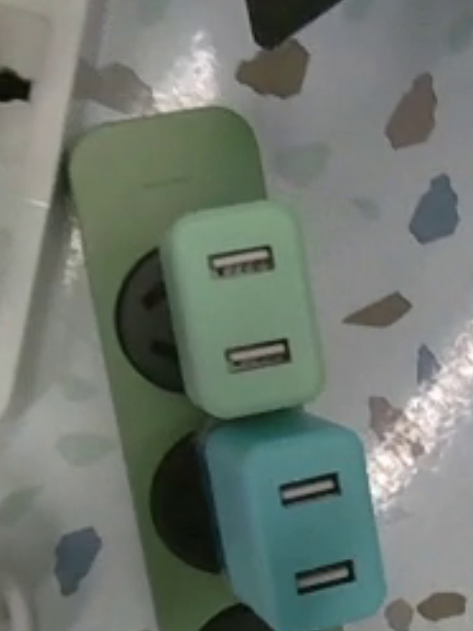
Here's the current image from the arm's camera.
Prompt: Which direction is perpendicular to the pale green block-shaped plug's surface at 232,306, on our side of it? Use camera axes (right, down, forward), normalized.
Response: (0.18, 0.03, -0.98)

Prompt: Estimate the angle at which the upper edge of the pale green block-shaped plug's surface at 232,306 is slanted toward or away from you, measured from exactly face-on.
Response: toward me by 1°

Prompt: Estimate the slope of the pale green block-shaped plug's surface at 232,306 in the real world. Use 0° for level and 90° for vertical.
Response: 7°

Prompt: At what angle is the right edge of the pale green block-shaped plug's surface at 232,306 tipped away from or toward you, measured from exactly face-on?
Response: away from me by 10°

